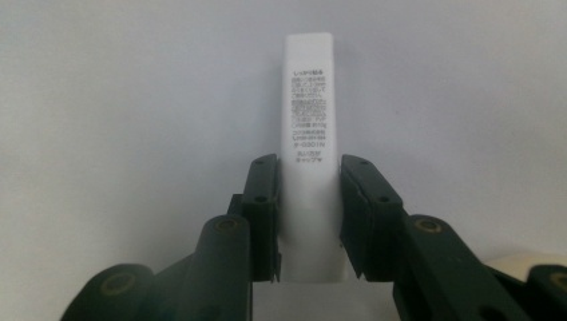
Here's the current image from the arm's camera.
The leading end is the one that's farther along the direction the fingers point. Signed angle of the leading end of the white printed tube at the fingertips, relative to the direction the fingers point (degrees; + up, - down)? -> 64
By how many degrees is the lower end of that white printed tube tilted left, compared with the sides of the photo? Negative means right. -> -1
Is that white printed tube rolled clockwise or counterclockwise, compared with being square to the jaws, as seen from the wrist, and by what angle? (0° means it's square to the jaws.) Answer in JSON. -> {"direction": "none", "degrees": 0}
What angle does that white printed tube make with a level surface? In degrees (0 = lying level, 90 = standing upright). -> 2°
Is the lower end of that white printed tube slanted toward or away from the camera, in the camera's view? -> toward
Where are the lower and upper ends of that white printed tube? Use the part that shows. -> (312, 282) and (308, 34)
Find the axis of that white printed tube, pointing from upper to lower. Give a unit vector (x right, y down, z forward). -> x=0.00, y=0.99, z=-0.14
